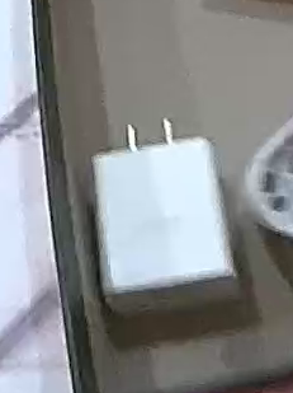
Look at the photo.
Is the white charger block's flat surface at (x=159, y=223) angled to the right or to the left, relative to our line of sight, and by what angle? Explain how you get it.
Normal (right, down, forward): [-0.15, -0.48, -0.86]
Result: 9° to the left

